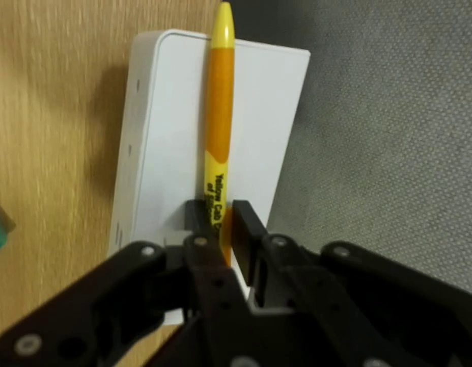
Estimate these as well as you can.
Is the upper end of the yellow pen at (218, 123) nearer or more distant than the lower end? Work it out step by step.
Ends: upper (223, 1); lower (213, 232)
Axis, lower to upper (right, down, forward): (0.06, -0.96, -0.29)
Result: nearer
